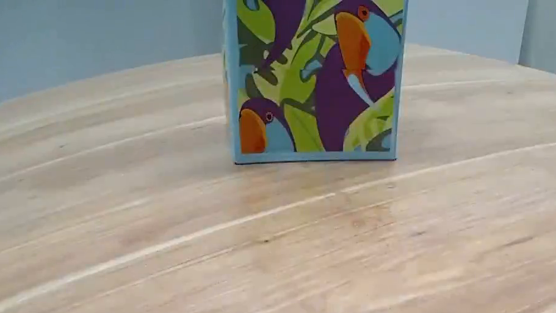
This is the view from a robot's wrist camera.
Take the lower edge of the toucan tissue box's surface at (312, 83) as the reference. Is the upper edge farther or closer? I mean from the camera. closer
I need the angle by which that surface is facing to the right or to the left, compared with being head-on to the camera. to the right by 7°
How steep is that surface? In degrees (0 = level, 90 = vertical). 90°
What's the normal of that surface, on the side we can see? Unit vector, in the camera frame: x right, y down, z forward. x=0.08, y=0.28, z=-0.96
